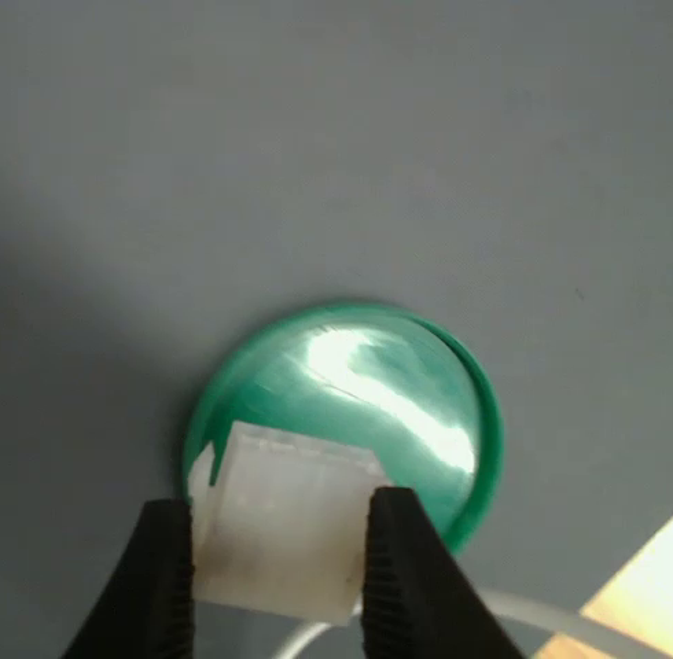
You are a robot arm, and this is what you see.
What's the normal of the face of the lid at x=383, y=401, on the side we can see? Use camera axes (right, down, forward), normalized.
x=0.25, y=0.17, z=-0.95
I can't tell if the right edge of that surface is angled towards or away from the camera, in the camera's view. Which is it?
Away.
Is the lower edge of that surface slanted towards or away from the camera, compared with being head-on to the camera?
Away.
